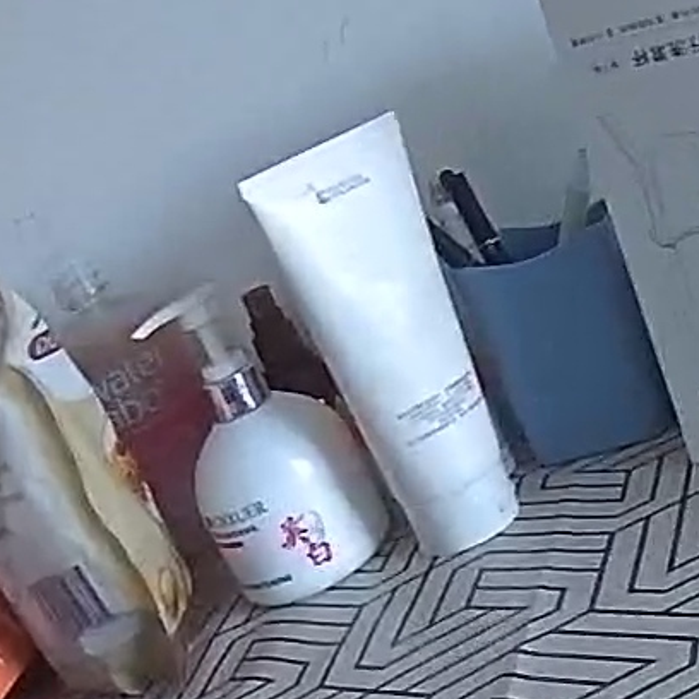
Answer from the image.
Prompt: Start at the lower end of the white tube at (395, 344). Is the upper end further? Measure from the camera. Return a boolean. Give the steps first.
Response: Ends: upper (317, 142); lower (479, 547)
Axis, lower to upper (right, down, forward): x=-0.40, y=-0.91, z=-0.14
Result: false

